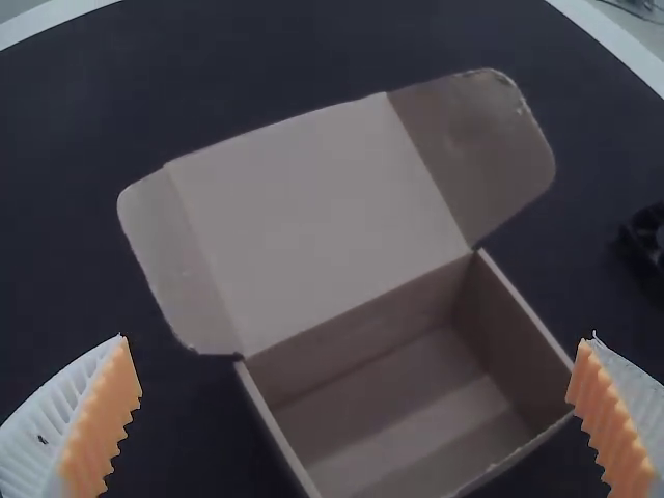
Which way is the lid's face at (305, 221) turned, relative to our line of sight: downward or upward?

Up

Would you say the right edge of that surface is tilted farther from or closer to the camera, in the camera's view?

Farther

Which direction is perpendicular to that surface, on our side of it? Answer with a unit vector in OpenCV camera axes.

(0.22, -0.27, -0.94)

